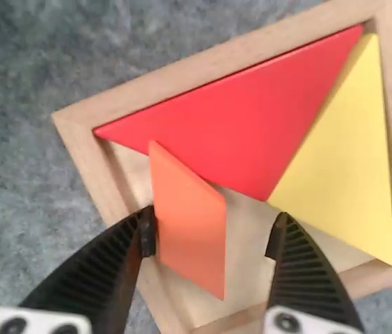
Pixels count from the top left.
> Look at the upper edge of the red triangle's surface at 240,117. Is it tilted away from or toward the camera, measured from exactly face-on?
Toward.
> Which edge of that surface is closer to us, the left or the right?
Left.
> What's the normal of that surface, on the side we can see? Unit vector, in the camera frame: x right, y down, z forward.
[0.18, 0.32, -0.93]
